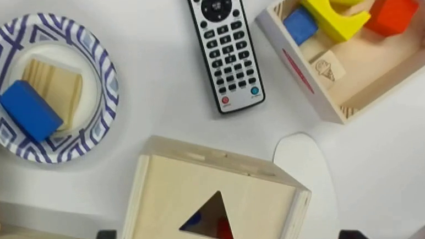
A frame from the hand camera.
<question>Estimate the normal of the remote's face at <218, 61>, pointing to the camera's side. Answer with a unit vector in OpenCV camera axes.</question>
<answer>(0.07, 0.05, -1.00)</answer>
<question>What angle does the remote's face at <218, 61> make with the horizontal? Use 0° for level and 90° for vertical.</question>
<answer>2°</answer>
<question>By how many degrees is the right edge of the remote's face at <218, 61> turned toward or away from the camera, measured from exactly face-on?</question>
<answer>Away from the camera by 5°</answer>
